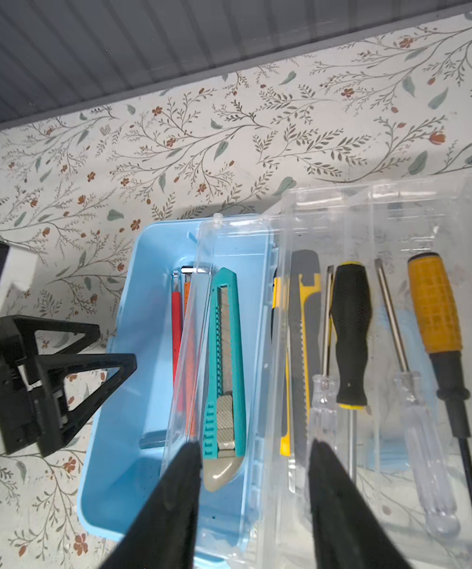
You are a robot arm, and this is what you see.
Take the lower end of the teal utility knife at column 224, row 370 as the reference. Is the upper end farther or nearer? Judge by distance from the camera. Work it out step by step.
Ends: upper column 224, row 268; lower column 223, row 491
Axis, lower to upper (right, down, forward): x=-0.01, y=-0.91, z=0.41
Result: Farther.
